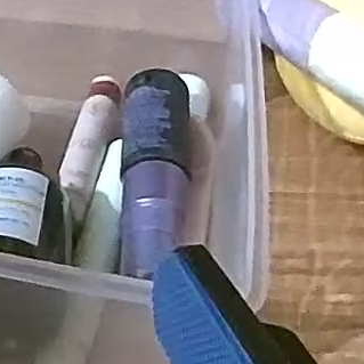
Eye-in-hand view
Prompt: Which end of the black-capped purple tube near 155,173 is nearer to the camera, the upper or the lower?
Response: Lower

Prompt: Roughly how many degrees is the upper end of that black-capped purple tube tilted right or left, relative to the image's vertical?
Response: Right by 2 degrees

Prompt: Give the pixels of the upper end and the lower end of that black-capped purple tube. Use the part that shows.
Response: 157,68 and 150,278

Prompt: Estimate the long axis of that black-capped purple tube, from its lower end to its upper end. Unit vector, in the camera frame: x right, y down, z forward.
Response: x=0.00, y=-0.86, z=0.51

